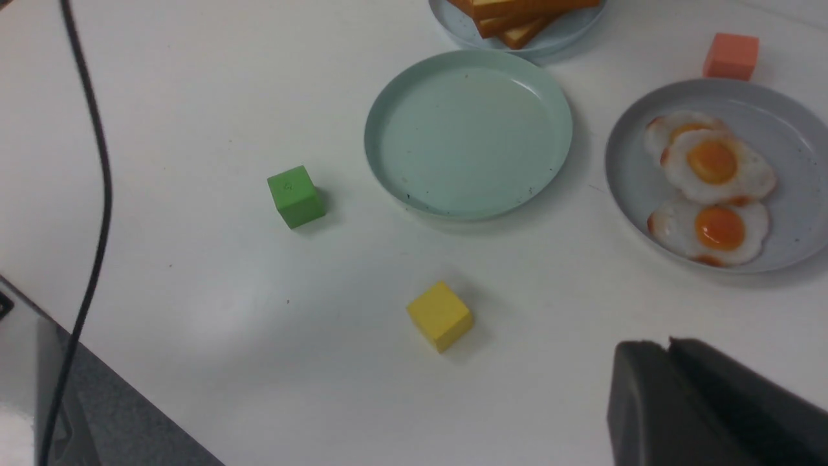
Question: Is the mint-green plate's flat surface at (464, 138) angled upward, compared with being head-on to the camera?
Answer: yes

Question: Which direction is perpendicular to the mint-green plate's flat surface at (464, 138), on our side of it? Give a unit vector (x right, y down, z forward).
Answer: (-0.11, -0.46, -0.88)

